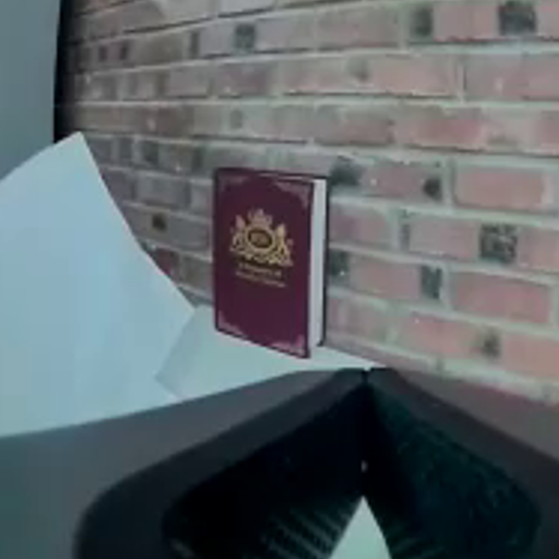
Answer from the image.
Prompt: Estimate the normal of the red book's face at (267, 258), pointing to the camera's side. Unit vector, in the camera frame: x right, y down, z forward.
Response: (-0.59, 0.26, -0.77)

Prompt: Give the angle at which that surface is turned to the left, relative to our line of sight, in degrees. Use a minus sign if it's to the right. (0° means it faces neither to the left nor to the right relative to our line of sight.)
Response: 39

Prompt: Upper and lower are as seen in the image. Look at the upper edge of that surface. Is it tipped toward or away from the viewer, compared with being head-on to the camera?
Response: toward the viewer

